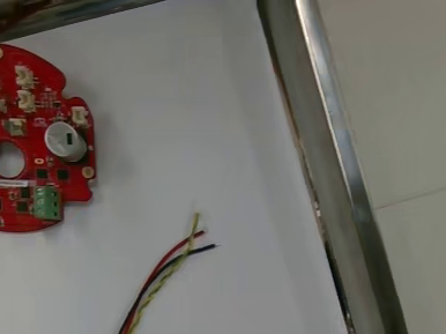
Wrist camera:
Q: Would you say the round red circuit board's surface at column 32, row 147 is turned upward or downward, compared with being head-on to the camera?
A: Up
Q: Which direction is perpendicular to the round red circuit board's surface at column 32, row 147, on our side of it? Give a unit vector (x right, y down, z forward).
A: (0.01, -0.20, -0.98)
